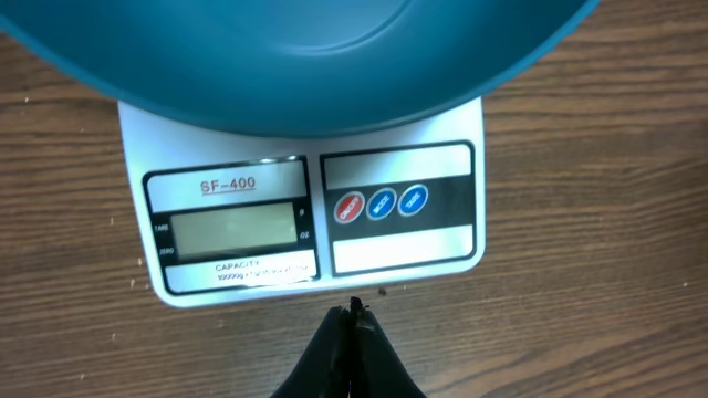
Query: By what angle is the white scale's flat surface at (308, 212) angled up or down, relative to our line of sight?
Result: 13 degrees down
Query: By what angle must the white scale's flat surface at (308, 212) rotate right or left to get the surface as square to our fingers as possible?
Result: turn it 6 degrees left
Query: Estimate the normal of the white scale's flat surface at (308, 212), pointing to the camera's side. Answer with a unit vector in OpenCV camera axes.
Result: x=0.10, y=0.18, z=-0.98
